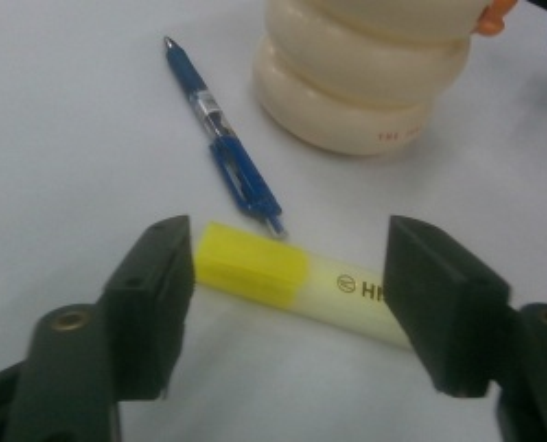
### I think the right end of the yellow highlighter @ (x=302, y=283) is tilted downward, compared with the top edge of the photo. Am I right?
Yes.

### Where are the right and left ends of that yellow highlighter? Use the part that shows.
(x=417, y=323) and (x=198, y=247)

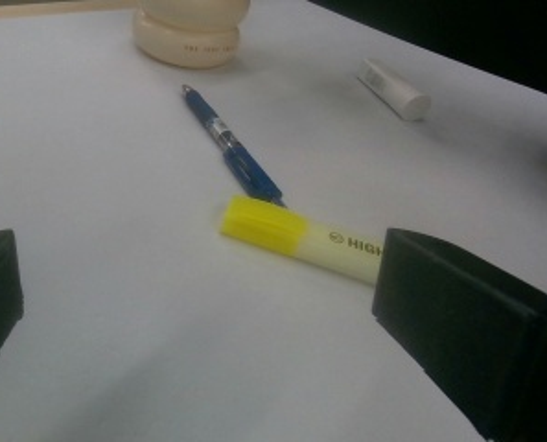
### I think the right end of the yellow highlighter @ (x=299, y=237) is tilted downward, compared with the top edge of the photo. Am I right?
Yes.

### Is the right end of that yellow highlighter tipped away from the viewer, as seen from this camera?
Yes.

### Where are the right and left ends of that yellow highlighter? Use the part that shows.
(x=381, y=267) and (x=227, y=211)

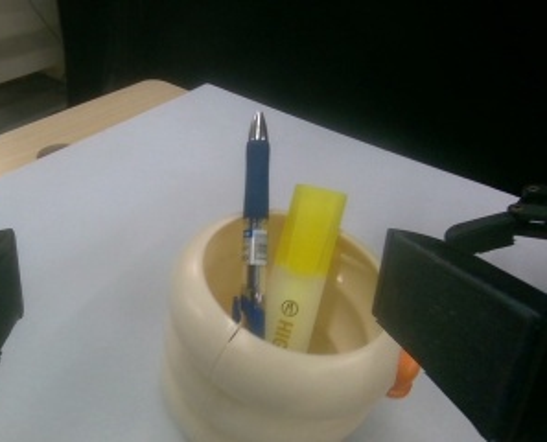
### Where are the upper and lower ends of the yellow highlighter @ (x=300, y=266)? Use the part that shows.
(x=319, y=186) and (x=281, y=346)

